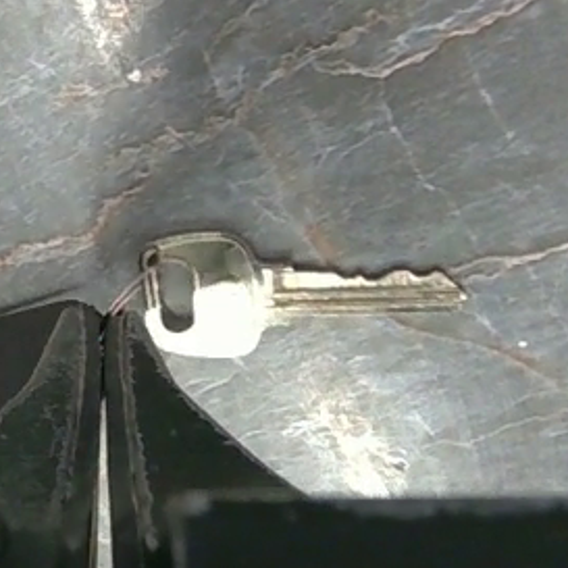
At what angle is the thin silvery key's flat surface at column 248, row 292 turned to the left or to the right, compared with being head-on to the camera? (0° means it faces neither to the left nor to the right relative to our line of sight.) To the left by 2 degrees
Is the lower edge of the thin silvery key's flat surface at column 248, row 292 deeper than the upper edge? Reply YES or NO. YES
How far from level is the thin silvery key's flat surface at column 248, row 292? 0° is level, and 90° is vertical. 8 degrees
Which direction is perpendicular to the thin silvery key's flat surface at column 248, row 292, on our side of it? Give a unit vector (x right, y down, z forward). x=0.00, y=0.47, z=-0.88
